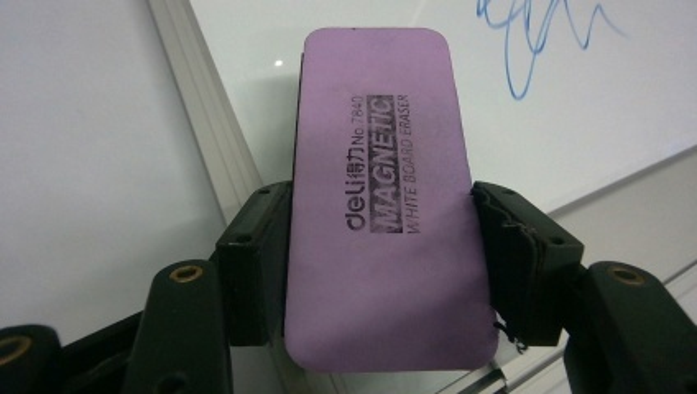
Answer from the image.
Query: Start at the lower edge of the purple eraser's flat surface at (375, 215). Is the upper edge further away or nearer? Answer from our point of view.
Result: further away
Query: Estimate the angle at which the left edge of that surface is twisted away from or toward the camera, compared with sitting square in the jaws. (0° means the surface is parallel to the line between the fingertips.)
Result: toward by 2°
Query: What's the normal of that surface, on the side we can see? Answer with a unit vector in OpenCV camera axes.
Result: x=0.03, y=-0.39, z=-0.92
